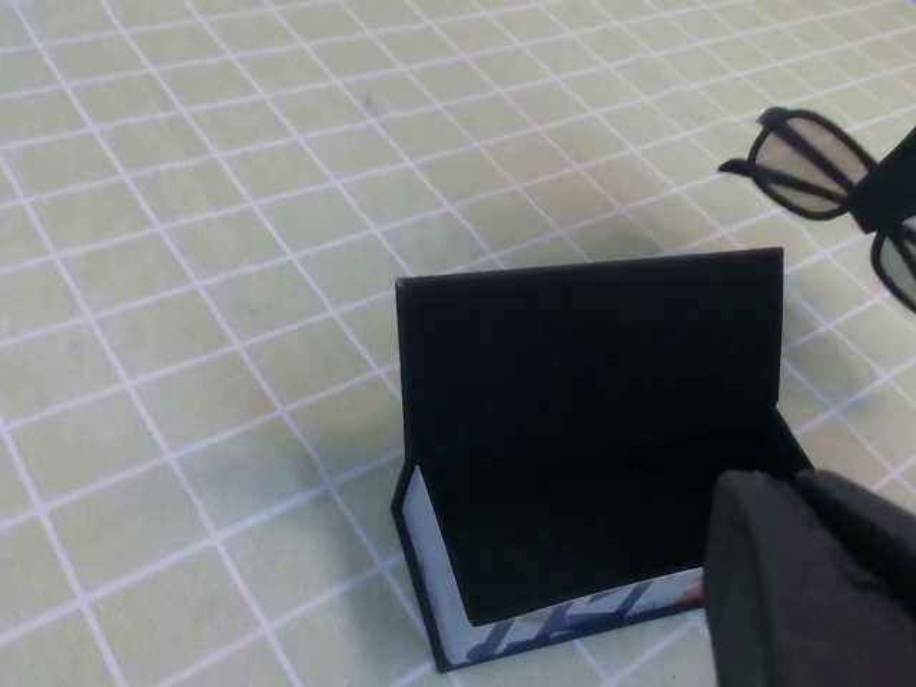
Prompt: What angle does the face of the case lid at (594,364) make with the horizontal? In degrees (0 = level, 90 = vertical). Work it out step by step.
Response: Normal (right, down, forward): (0.34, 0.18, -0.92)
Up: (0.20, -0.65, -0.73)
Result: 51°

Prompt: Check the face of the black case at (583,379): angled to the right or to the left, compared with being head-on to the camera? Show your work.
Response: Normal (right, down, forward): (0.33, 0.17, -0.93)
Result: Right

